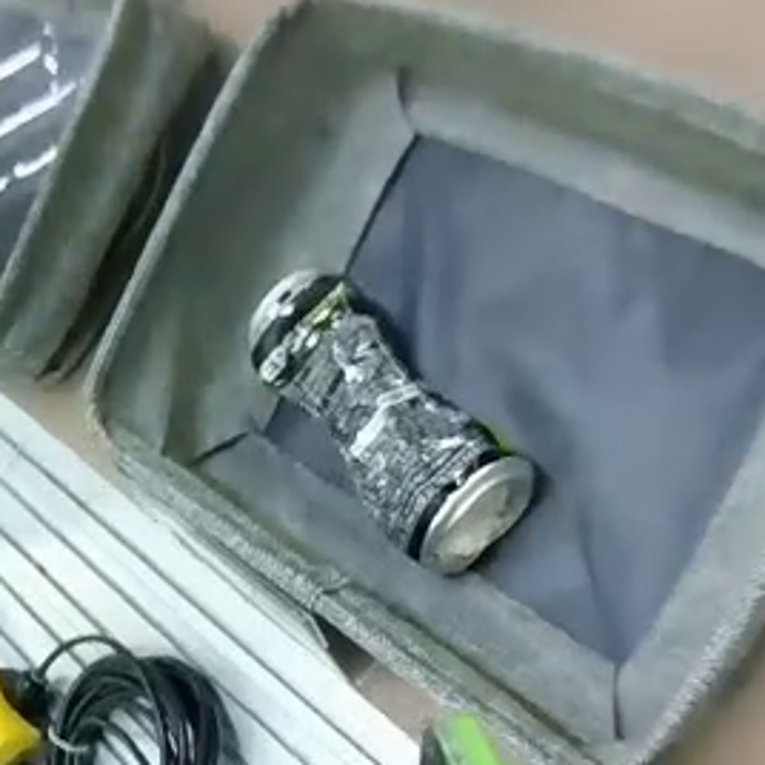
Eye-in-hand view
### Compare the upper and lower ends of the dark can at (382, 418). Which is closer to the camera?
The lower end

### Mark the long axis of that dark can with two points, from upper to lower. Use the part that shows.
(270, 290) and (490, 548)

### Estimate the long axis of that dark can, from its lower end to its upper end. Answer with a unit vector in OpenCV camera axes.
x=-0.60, y=-0.67, z=0.44

